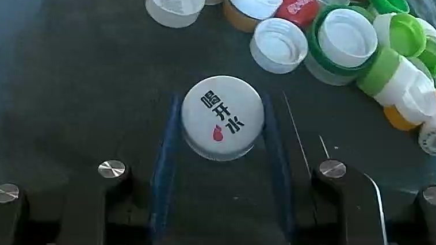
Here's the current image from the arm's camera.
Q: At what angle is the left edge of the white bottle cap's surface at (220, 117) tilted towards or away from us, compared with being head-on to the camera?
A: 0°
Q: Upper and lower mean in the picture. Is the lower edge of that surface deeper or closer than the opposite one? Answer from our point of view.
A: Closer
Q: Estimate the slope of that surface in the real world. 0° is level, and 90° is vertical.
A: 19°
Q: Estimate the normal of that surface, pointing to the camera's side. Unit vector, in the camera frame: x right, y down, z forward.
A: [-0.01, -0.26, -0.97]
